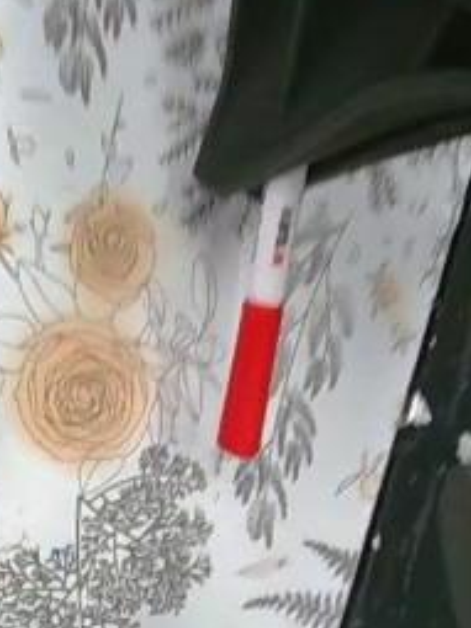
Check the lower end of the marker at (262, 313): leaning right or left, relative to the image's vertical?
left
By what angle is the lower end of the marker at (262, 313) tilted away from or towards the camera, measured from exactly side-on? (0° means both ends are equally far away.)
away from the camera by 8°
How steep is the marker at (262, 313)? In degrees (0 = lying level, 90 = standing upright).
16°
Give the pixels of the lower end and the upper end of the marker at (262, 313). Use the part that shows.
(237, 457) and (287, 165)
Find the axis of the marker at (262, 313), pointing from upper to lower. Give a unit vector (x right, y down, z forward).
[-0.16, 0.98, 0.14]
